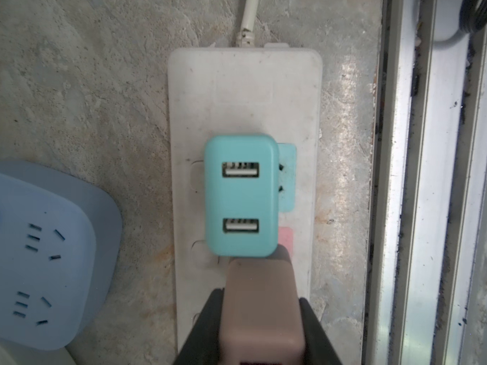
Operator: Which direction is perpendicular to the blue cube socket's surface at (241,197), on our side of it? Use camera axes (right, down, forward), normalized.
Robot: (-0.08, 0.19, -0.98)
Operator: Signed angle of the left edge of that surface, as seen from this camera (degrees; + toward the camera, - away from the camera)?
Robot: -5
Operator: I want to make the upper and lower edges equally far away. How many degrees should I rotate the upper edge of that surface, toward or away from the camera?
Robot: Turn it 14° away from the camera.
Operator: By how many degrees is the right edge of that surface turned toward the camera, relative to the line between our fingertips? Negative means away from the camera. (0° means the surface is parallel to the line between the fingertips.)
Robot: 3
